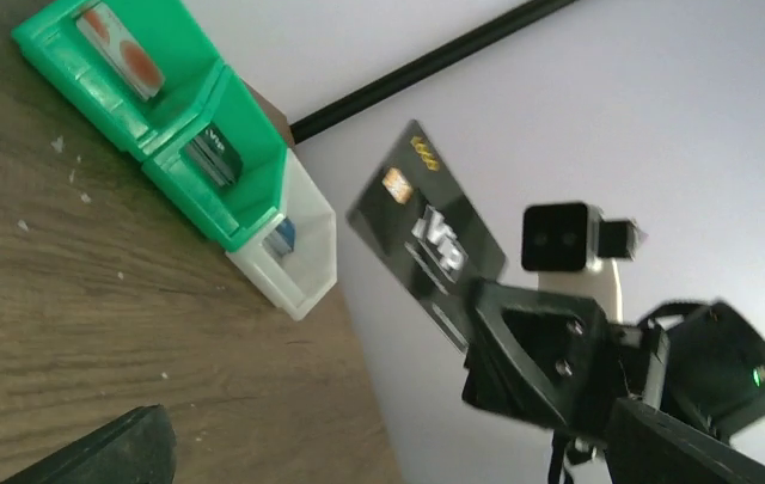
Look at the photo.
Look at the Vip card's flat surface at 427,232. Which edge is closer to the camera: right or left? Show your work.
Normal (right, down, forward): [0.67, -0.01, -0.74]
Result: the left edge

